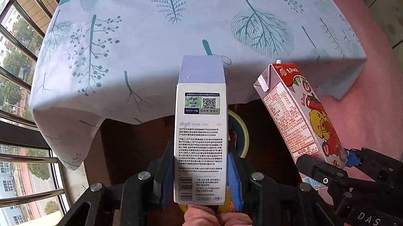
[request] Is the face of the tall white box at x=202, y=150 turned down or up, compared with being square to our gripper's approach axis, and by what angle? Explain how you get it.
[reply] Normal (right, down, forward): x=0.03, y=-0.21, z=-0.98
Fingers: x=-0.03, y=-0.32, z=0.95
Result: Up by 31°.
